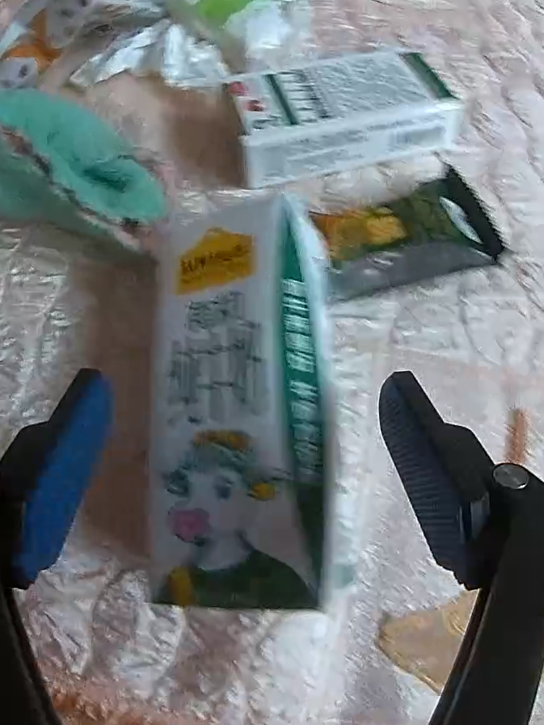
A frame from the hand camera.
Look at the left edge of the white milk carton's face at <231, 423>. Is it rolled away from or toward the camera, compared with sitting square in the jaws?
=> away
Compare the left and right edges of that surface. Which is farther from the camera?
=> left
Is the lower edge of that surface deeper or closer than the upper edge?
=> closer
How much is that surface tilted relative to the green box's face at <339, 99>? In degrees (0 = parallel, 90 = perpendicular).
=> 17 degrees
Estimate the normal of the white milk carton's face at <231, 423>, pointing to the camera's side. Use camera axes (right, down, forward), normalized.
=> (-0.33, -0.32, -0.89)
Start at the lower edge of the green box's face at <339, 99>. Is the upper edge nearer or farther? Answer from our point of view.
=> farther
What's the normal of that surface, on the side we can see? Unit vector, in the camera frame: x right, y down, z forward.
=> (-0.04, -0.37, -0.93)
